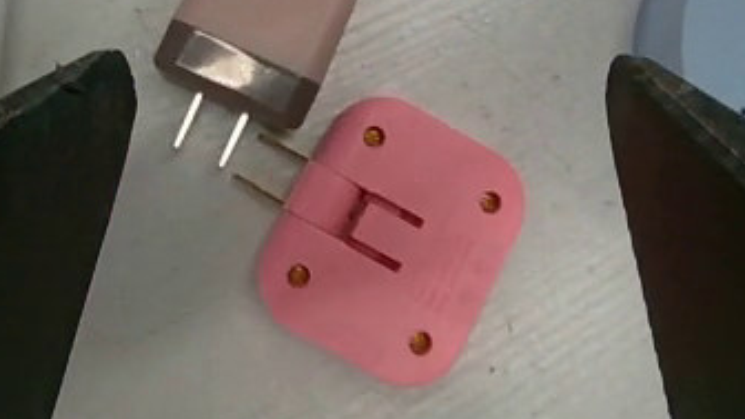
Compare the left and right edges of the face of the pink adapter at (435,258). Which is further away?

Right

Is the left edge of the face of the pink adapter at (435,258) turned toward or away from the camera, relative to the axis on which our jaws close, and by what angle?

11° toward

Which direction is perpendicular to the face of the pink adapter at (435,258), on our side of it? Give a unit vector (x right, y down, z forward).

(0.15, 0.06, -0.99)

